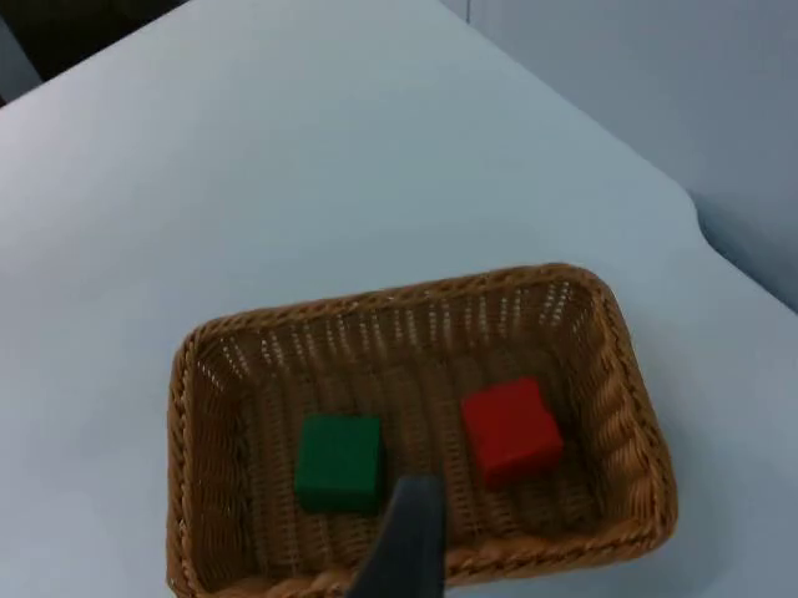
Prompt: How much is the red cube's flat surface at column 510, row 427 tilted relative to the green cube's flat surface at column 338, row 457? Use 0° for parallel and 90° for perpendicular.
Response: 2°

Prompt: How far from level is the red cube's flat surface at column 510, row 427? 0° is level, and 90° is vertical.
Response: 1°

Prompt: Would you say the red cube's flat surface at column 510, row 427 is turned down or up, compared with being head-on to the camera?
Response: Up

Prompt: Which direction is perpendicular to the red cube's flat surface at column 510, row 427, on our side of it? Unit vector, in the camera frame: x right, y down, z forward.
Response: (-0.08, -0.50, -0.86)

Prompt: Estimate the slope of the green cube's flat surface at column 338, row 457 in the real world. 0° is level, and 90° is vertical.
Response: 1°

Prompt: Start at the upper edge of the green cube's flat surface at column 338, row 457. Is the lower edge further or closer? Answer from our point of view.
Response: Closer

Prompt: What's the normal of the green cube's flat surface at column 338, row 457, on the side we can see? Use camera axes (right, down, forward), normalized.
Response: (-0.06, -0.52, -0.85)

